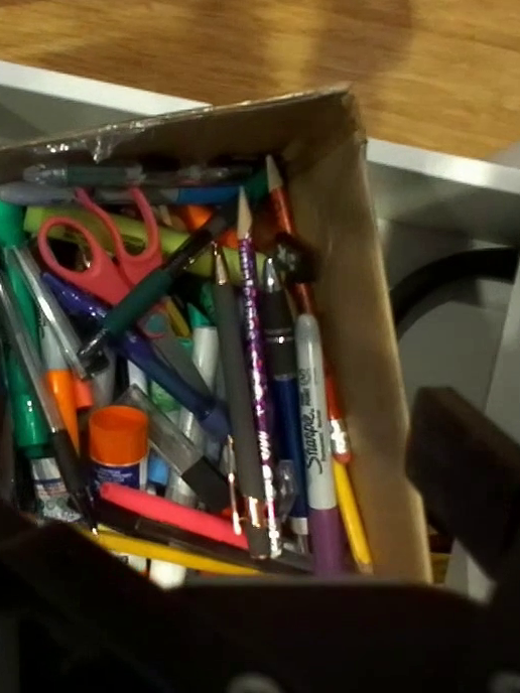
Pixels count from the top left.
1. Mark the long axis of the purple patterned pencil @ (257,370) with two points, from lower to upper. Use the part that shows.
(275,556) and (240,190)
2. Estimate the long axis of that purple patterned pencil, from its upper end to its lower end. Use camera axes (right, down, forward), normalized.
[0.09, 1.00, 0.02]
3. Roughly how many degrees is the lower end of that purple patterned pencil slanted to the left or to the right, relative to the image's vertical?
5° right
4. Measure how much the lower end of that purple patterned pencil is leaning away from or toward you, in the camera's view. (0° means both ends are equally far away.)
3° away
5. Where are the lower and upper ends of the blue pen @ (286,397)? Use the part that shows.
(305,543) and (268,257)
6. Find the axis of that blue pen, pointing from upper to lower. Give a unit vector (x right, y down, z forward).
[0.12, 0.97, 0.20]
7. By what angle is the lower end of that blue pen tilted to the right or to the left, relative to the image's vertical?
7° right
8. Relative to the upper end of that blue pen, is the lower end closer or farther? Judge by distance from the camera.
farther
